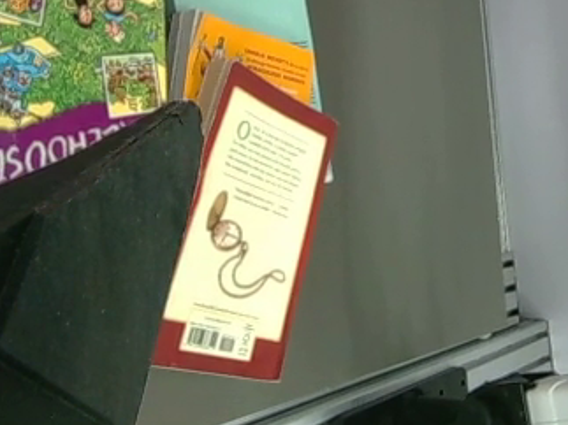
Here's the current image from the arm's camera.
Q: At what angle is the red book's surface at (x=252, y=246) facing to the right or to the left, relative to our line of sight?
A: 42 degrees right
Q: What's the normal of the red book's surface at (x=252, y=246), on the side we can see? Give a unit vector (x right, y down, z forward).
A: x=0.70, y=0.06, z=-0.71
